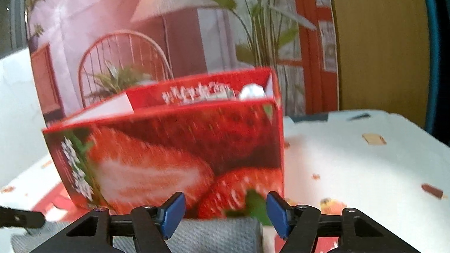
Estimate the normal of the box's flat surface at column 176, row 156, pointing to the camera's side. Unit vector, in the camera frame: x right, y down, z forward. [-0.20, 0.35, -0.92]
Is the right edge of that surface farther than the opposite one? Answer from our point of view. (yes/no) no
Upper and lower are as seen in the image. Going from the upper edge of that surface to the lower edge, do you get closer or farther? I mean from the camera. farther
